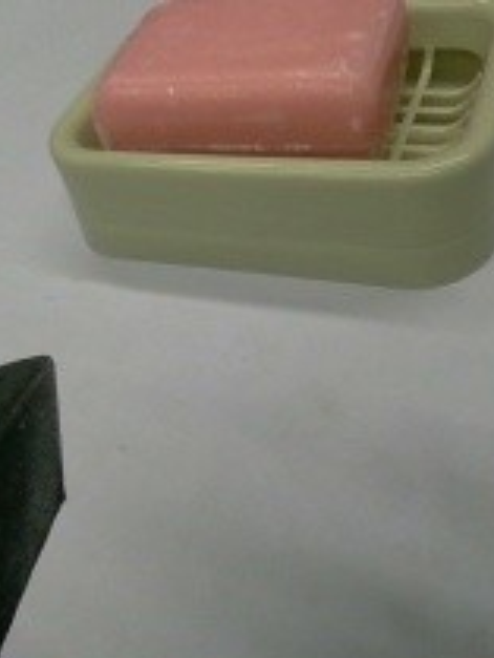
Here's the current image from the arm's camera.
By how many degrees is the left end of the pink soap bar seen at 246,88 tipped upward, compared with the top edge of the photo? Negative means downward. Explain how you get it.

Ends: left 91,84; right 402,93
Result: 2

